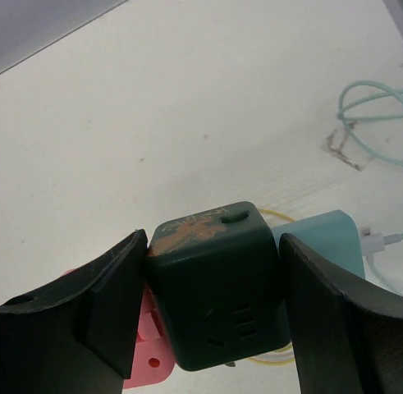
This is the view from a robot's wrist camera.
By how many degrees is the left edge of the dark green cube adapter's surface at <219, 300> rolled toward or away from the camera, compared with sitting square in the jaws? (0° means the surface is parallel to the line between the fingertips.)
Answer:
3° toward.
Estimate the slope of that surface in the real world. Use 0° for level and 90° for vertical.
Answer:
26°.
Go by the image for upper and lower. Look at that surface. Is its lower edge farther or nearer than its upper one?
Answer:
Farther.
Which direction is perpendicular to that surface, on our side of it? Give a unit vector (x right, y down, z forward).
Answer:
[0.01, 0.25, -0.97]
